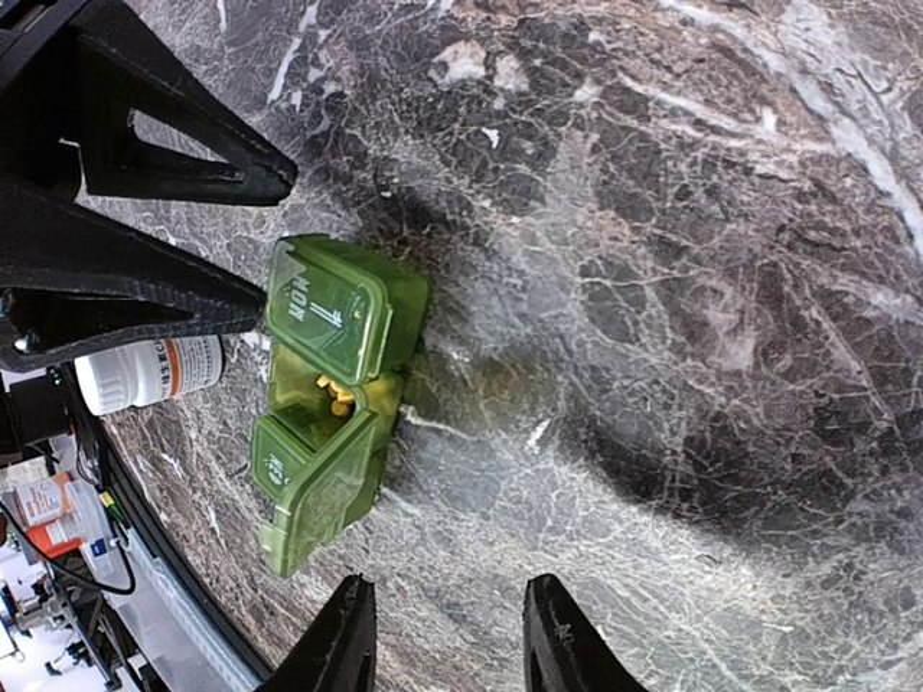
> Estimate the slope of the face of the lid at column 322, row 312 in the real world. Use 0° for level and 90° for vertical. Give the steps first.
Normal (right, down, forward): x=-0.51, y=0.19, z=-0.84
Up: x=-0.53, y=0.19, z=-0.83
Result: 1 degree.
